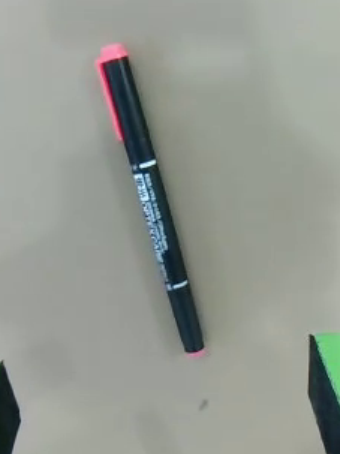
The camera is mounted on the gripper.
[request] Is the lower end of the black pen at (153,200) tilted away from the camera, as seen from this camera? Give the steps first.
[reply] Ends: lower (198,356); upper (108,45)
Axis, upper to lower (right, down, forward): x=0.27, y=0.93, z=0.24
Result: Yes
